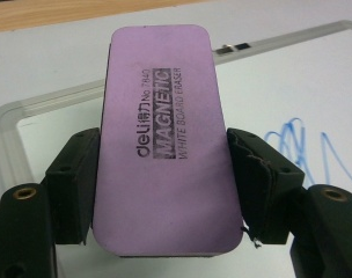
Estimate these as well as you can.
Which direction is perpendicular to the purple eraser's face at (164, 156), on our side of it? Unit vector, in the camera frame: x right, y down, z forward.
[0.12, -0.39, -0.91]
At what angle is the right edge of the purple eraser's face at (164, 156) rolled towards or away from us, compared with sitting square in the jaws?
towards us by 1 deg
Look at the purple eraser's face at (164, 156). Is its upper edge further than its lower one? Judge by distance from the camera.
yes
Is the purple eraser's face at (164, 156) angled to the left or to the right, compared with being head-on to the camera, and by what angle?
to the right by 5 deg
